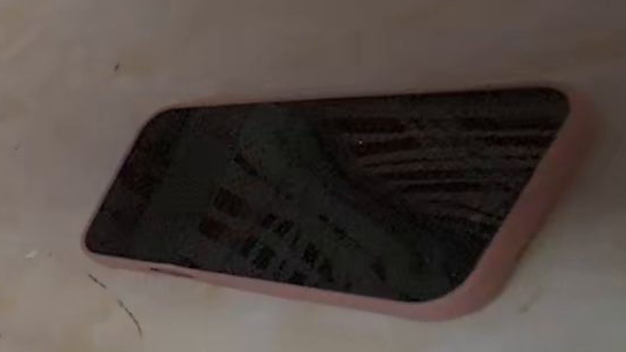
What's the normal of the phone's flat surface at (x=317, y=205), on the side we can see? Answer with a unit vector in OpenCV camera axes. [-0.49, -0.49, -0.72]
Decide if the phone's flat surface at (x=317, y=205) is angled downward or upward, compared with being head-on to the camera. Up.
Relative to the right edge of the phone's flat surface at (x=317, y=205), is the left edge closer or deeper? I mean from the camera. Deeper.
